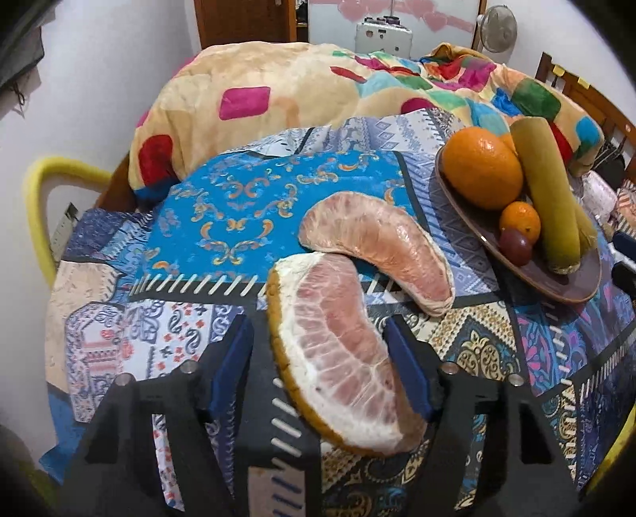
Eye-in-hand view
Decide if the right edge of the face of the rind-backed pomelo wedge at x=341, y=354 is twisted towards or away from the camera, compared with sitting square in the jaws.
away
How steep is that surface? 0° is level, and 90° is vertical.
13 deg
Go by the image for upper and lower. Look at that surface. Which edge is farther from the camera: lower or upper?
upper
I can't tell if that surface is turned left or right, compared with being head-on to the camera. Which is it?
right
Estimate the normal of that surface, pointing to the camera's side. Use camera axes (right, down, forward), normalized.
[0.17, -0.65, -0.74]
